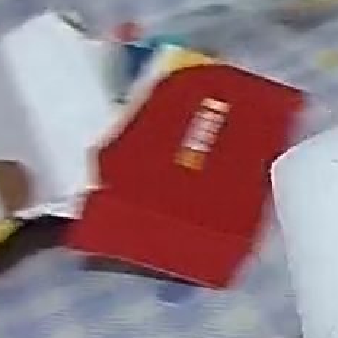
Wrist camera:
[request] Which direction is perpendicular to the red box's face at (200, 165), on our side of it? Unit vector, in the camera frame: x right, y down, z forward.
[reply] x=0.18, y=-0.76, z=-0.63
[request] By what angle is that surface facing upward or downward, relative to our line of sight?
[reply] 51 deg up
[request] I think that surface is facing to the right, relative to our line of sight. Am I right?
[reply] yes
